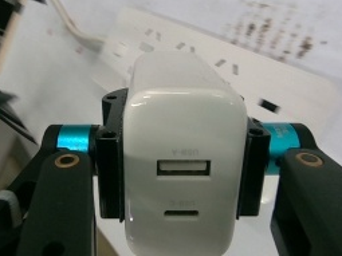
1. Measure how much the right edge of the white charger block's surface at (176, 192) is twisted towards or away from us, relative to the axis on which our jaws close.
2° towards.
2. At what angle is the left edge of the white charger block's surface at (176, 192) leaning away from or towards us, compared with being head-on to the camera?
6° towards.
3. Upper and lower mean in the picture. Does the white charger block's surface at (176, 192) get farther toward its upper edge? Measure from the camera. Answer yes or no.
No.
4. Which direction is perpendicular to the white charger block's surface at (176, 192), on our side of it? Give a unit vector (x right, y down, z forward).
(0.07, 0.40, -0.92)
